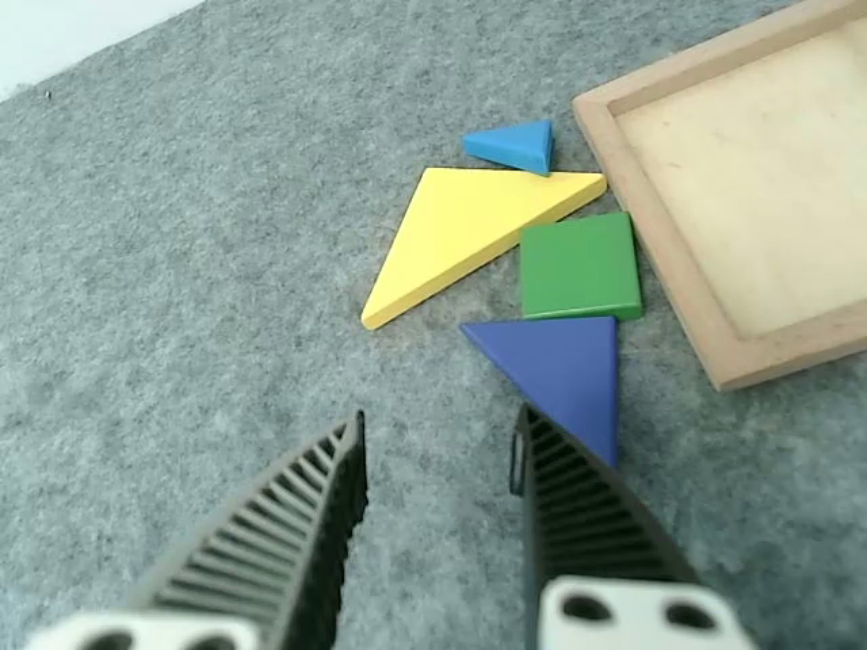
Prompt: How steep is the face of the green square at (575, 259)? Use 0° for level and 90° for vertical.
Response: 2 degrees

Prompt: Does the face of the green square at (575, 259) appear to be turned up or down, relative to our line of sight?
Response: Up

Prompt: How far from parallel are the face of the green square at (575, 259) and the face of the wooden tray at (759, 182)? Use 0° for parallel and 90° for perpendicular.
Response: 3 degrees

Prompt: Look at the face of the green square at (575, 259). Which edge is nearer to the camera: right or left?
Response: The right edge

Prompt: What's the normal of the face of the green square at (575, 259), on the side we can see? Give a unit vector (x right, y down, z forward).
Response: x=-0.34, y=-0.48, z=-0.81

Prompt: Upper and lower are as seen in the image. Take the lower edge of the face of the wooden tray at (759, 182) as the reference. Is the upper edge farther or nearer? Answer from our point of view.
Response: Farther

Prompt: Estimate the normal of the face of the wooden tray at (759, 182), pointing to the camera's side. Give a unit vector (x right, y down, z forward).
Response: x=-0.32, y=-0.43, z=-0.84

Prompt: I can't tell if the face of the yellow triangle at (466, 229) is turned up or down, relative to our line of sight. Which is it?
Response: Up

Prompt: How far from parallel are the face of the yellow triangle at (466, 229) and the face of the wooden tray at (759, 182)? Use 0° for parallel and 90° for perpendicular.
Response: 2 degrees

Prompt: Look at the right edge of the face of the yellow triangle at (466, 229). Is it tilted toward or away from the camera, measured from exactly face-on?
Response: Toward the camera

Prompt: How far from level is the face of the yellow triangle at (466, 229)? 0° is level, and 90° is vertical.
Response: 2 degrees

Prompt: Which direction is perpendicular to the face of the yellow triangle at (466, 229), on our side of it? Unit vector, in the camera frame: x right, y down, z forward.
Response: x=-0.32, y=-0.47, z=-0.82

